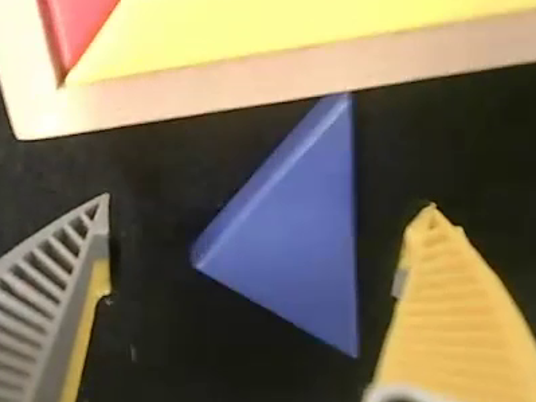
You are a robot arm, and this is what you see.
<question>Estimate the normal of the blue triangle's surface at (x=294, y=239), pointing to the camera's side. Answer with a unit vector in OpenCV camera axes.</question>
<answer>x=0.19, y=0.48, z=-0.86</answer>
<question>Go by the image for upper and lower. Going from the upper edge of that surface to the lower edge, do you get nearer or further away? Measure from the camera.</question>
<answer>Further away.</answer>
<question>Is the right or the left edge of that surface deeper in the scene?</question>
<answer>Right.</answer>
